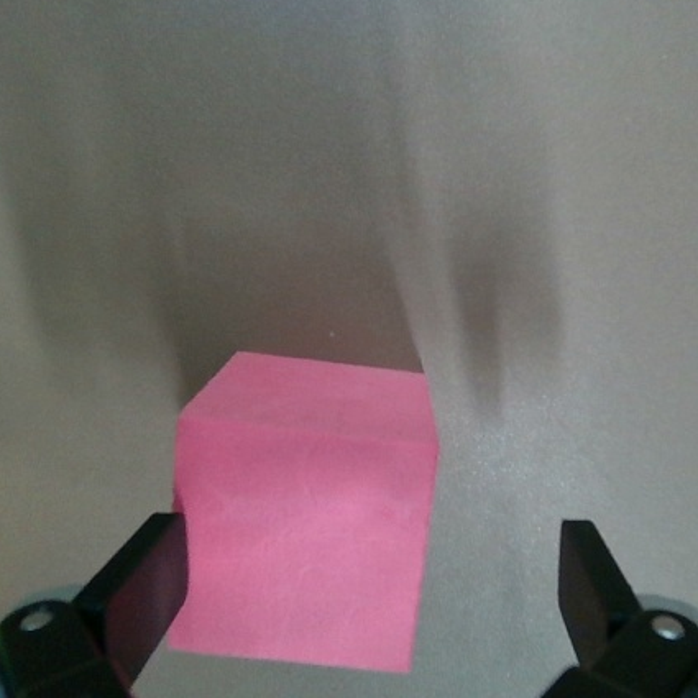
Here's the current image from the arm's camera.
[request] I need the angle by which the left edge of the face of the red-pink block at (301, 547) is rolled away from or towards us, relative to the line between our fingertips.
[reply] towards us by 1 degree
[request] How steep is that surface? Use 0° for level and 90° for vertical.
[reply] 0 degrees
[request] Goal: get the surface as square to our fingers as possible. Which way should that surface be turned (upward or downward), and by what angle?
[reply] turn it upward by 6 degrees
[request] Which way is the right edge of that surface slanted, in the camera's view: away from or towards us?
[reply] towards us
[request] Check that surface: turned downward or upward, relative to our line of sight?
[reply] downward
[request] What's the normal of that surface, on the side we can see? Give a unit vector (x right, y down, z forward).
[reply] x=-0.08, y=0.24, z=-0.97
